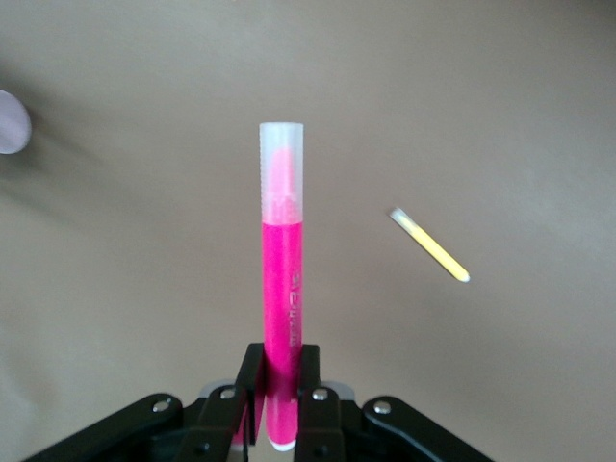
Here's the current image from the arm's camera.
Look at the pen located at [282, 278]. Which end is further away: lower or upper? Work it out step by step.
Ends: upper [280, 122]; lower [284, 449]
Axis, lower to upper (right, down, forward): (0.00, -0.98, -0.21)
Result: the lower end
